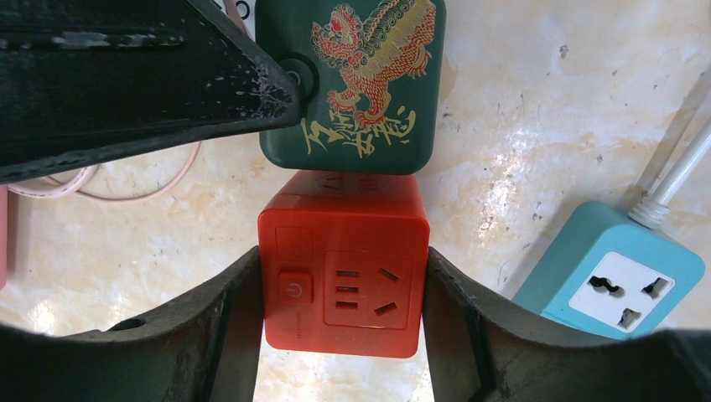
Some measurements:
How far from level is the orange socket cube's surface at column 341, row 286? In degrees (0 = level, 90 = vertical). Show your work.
Normal (right, down, forward): x=-0.06, y=0.27, z=-0.96
Up: x=-0.18, y=0.30, z=-0.94
Result: 7°.

